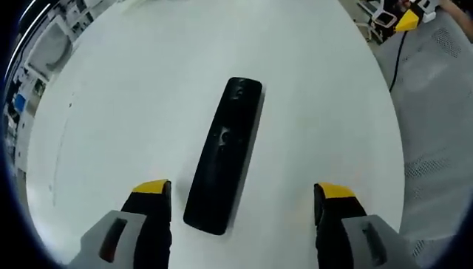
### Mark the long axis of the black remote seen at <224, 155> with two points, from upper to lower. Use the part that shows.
<246, 78> and <203, 231>

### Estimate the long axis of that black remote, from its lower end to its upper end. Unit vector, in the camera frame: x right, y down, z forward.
(0.25, -0.93, 0.27)

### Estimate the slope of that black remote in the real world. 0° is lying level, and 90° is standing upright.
2°

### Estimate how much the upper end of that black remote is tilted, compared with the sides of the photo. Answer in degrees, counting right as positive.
16

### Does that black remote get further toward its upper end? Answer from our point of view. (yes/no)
yes

